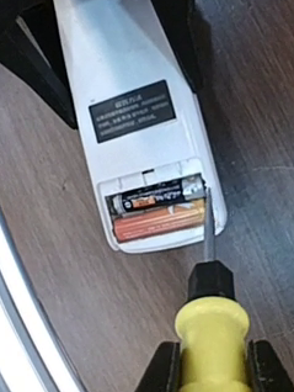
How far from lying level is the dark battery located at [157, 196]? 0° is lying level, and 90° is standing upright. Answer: 10°
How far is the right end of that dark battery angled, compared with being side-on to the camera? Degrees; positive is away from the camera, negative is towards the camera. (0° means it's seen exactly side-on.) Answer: -15
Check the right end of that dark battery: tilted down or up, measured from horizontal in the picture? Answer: Up
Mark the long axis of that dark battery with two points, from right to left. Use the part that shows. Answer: [204, 185] and [110, 206]
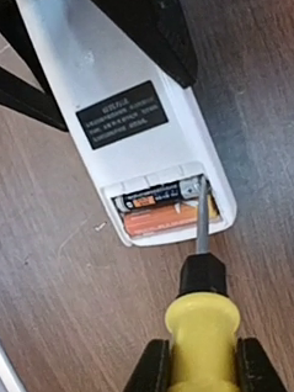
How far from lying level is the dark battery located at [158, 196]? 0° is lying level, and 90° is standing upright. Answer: 17°
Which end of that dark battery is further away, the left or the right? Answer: The left end
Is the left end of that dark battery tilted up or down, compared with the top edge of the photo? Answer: Down
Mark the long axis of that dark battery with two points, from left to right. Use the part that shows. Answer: [114, 205] and [202, 186]
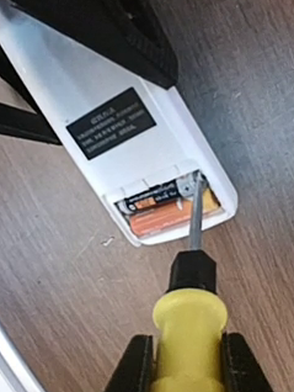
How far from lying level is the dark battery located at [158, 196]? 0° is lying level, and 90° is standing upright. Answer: 17°
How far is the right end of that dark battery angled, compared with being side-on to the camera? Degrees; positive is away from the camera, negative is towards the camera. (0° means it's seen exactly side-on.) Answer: -28
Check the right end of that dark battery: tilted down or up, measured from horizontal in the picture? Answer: Up
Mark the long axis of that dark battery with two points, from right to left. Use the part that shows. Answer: [198, 182] and [118, 209]
